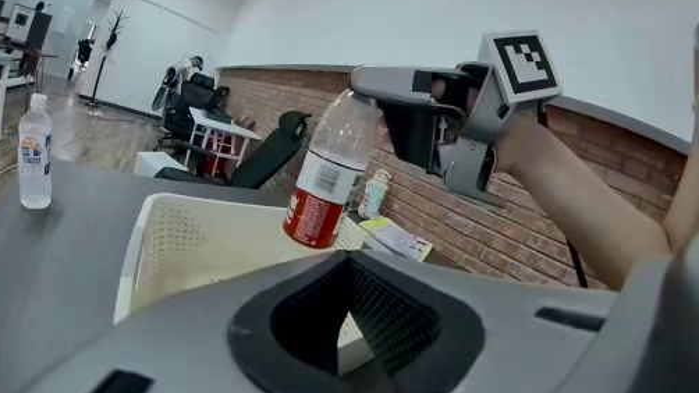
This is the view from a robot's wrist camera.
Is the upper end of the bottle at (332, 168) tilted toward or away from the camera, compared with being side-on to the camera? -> toward the camera
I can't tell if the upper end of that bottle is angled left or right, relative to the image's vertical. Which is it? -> right
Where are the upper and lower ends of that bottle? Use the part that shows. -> (361, 95) and (302, 244)
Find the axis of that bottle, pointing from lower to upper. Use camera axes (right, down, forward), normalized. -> [0.37, -0.90, -0.24]
